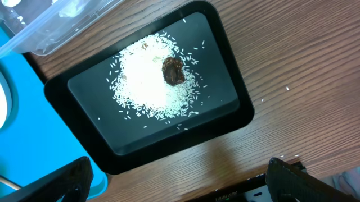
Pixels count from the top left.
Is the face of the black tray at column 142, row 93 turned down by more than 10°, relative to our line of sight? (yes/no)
yes
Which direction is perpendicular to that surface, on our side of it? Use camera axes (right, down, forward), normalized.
[-0.04, 0.36, -0.93]
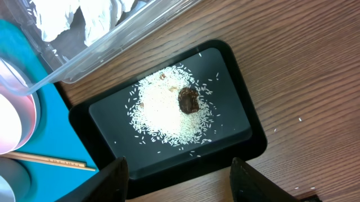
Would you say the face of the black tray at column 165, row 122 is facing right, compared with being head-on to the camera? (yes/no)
no
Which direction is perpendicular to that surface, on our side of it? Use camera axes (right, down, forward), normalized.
[-0.09, 0.26, -0.96]
